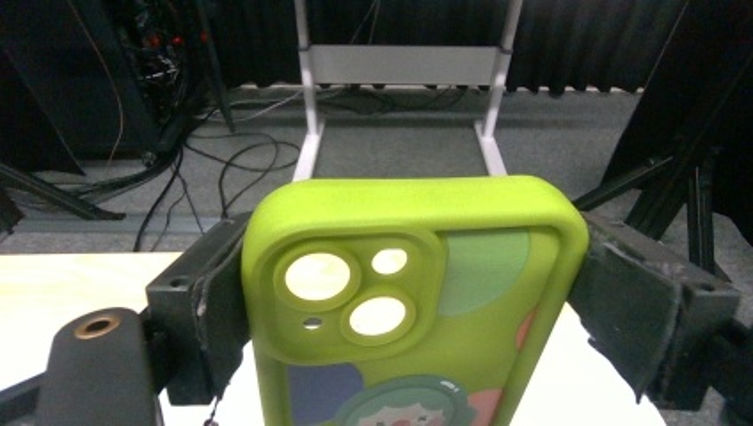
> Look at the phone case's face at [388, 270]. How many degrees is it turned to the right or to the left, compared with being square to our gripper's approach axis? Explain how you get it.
Normal (right, down, forward): [0.15, 0.45, -0.88]
Fingers: [-0.01, -0.31, 0.95]
Result: 9° right
